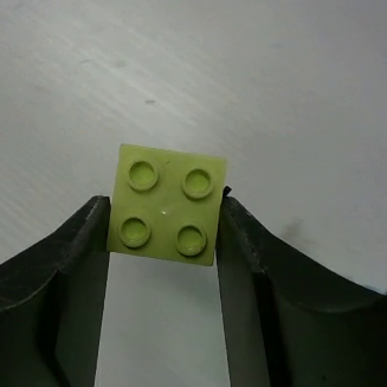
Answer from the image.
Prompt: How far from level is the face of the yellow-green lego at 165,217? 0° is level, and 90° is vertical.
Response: 6 deg.

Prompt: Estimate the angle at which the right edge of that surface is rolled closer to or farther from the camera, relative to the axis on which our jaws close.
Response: Closer by 1 deg.

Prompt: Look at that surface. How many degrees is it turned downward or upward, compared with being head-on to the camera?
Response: Down by 8 deg.

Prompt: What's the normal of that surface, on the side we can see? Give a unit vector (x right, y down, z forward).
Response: (0.03, 0.09, -1.00)

